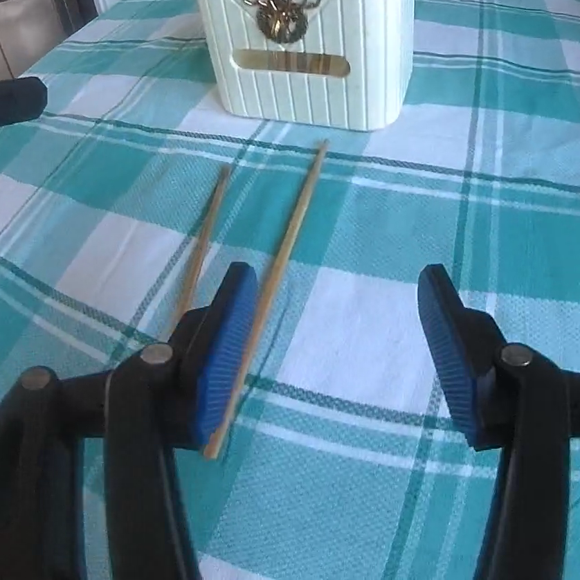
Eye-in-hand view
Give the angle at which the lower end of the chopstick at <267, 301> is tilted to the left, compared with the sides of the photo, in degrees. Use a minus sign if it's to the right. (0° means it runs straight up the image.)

19

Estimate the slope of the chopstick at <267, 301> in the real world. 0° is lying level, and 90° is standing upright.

1°

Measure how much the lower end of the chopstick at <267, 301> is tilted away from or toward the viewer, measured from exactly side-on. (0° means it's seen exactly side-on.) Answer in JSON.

{"direction": "toward", "degrees": 29}

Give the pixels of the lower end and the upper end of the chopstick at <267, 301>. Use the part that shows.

<212, 460> and <324, 139>

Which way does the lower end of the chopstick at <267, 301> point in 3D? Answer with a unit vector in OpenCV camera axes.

x=-0.28, y=0.85, z=-0.45

